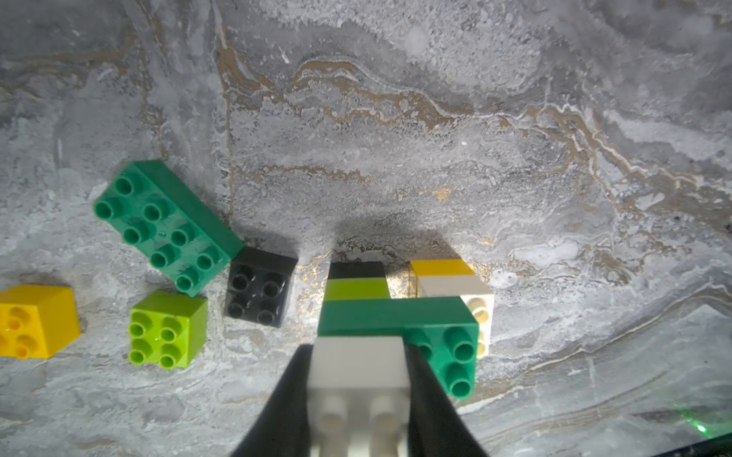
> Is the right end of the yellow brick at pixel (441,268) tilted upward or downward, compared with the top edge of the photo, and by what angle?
1 degree up
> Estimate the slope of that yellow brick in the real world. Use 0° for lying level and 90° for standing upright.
1 degree
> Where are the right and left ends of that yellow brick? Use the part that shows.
(473,267) and (411,268)
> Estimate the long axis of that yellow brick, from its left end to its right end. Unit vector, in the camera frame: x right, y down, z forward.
(1.00, -0.01, 0.04)
